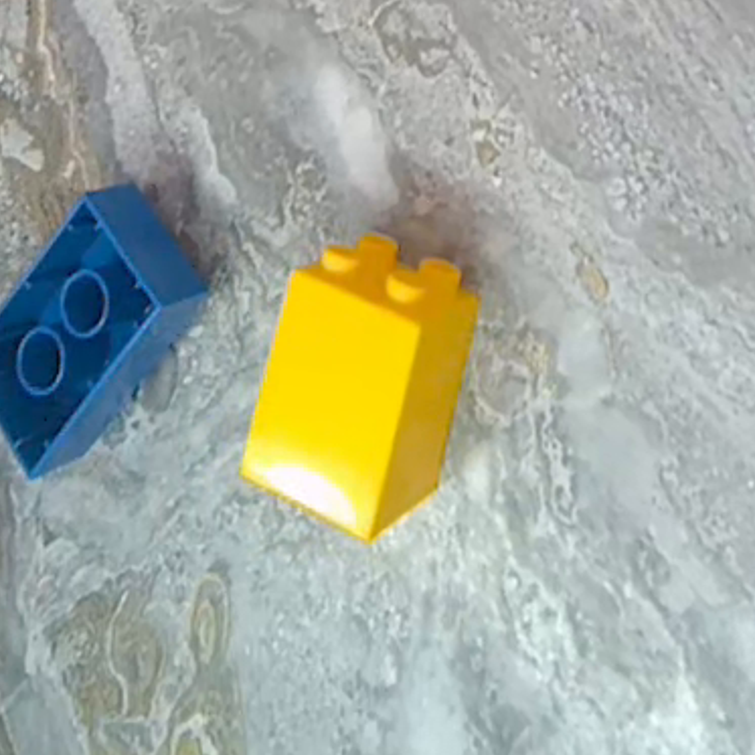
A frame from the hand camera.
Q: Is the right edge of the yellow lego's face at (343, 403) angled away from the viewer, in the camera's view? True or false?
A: False.
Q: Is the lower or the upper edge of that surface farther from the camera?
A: The lower edge.
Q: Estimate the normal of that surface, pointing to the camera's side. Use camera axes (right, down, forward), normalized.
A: [-0.43, 0.18, -0.88]
